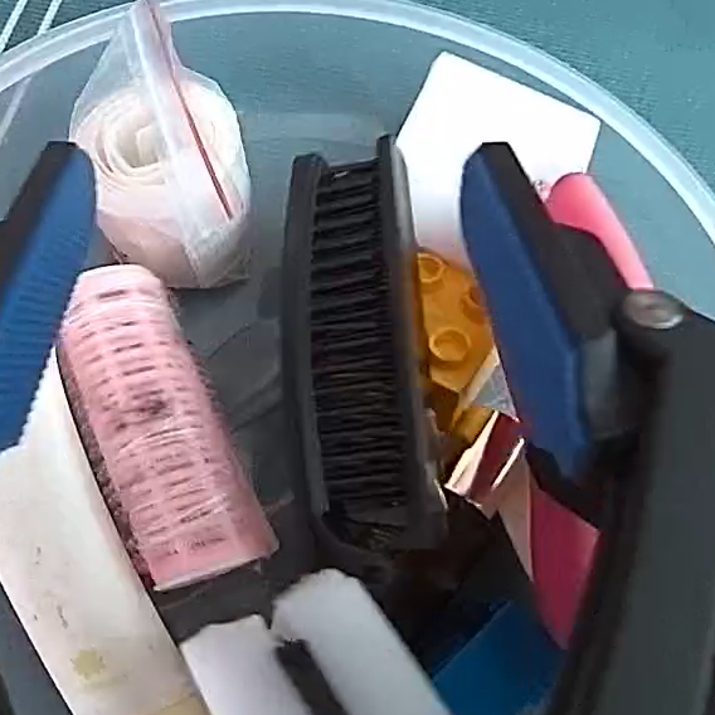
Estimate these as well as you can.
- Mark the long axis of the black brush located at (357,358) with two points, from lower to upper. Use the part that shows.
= (365,569) and (346,143)
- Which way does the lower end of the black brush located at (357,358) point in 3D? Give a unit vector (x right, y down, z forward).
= [0.05, 0.96, -0.28]
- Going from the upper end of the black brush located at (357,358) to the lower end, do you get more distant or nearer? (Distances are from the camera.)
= Nearer.
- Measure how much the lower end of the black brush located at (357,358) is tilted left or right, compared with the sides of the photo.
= 3 degrees right.
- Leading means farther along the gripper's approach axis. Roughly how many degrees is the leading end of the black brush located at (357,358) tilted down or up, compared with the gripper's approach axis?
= 29 degrees up.
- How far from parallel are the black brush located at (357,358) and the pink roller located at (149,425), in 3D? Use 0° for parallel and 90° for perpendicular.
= 22 degrees.
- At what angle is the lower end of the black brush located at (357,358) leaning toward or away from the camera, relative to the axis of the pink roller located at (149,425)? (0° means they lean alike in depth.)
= 0 degrees.
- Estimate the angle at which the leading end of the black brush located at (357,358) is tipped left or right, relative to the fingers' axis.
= 0 degrees.
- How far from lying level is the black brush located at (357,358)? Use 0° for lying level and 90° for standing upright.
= 3 degrees.
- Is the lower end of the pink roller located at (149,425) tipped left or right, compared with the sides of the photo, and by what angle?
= 19 degrees right.
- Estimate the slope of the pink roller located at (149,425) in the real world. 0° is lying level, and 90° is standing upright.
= 3 degrees.
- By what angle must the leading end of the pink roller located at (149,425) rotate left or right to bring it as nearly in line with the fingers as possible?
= Turn it 23 degrees right.
